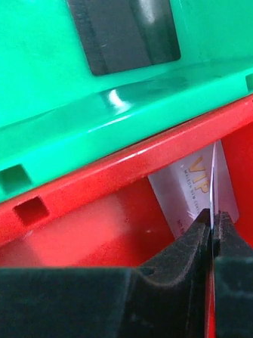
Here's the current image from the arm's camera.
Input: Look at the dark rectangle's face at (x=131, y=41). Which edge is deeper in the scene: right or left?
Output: right
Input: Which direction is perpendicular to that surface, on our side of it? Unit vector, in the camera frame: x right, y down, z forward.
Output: x=0.31, y=0.21, z=-0.93
